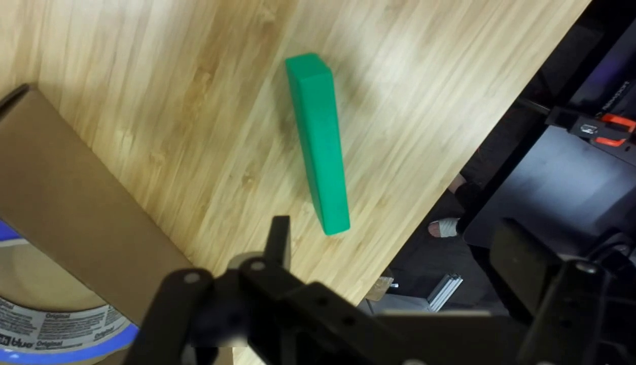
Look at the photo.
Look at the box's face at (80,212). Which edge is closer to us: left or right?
left

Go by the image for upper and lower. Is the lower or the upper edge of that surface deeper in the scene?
upper

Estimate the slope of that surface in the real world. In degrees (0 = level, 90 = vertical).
82°

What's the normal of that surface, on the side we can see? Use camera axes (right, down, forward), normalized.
x=0.95, y=-0.30, z=-0.09

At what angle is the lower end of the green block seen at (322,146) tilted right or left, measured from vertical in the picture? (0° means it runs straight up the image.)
9° right

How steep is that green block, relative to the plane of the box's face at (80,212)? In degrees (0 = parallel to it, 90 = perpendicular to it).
9°

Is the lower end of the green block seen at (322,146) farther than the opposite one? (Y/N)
Y

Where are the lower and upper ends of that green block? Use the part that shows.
(336,233) and (307,54)

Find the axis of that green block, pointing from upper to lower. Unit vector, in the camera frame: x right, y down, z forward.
x=0.14, y=0.78, z=0.61

